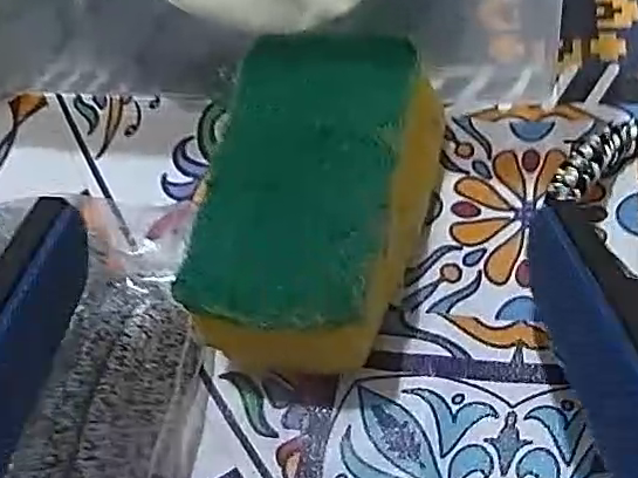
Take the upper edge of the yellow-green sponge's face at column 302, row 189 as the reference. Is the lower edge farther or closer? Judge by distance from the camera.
Closer.
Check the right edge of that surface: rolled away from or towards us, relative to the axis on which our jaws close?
Towards.
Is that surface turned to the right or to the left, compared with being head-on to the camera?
Left.
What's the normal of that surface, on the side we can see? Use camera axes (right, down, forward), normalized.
(-0.17, -0.47, -0.87)
